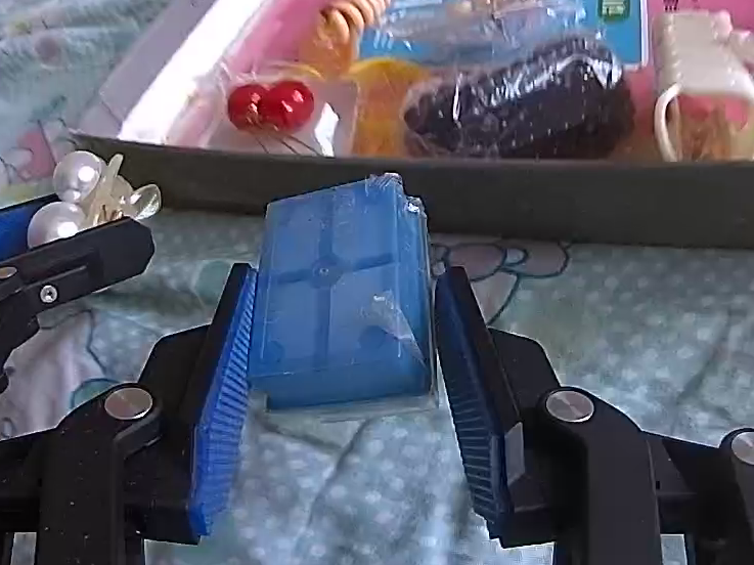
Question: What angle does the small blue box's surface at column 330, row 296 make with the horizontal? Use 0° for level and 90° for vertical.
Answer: 14 degrees

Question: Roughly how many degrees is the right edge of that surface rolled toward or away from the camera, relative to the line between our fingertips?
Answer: toward by 18 degrees

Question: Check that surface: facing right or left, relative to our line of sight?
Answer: left

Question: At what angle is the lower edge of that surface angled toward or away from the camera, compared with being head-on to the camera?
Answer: toward by 16 degrees

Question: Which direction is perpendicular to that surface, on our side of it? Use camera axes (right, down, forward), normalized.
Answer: (-0.26, -0.28, -0.92)

